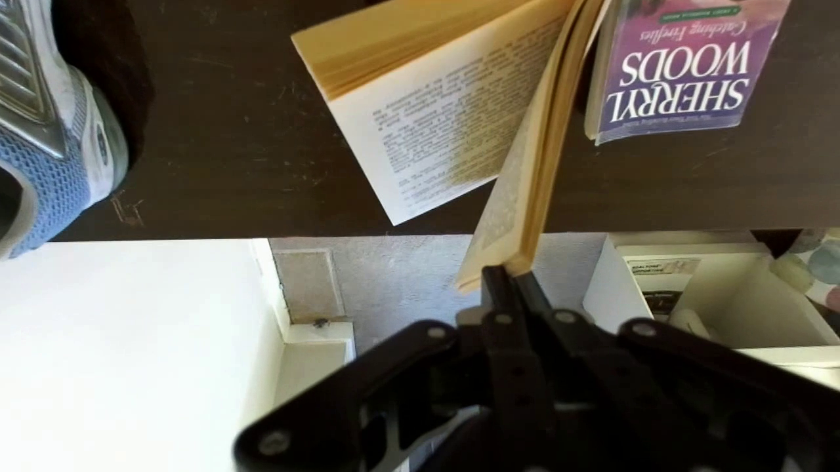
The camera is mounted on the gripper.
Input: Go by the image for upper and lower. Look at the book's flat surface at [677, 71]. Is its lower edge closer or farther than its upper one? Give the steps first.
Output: Normal (right, down, forward): x=0.05, y=0.67, z=-0.74
Result: farther
